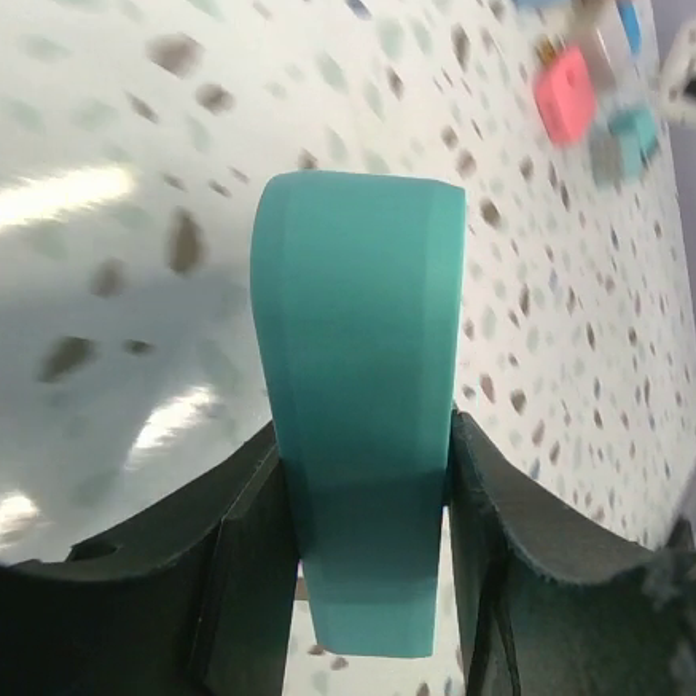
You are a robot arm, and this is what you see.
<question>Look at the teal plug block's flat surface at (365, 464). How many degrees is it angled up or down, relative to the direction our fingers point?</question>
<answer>up by 12 degrees</answer>
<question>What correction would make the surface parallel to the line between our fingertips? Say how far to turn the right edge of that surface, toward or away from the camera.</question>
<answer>turn it away from the camera by 3 degrees</answer>
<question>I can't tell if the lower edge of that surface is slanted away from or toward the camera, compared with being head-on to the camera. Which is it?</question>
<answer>away</answer>
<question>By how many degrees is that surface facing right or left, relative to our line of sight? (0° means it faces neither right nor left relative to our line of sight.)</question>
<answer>left by 8 degrees</answer>
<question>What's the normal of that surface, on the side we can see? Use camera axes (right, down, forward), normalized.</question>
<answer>x=-0.12, y=0.63, z=-0.77</answer>
